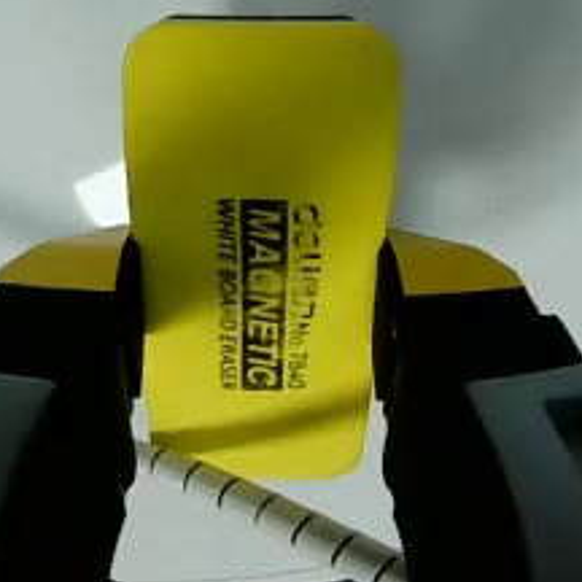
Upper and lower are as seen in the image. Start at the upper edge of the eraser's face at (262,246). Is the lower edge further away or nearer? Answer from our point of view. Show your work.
Normal (right, down, forward): x=0.05, y=0.46, z=-0.89
Result: further away
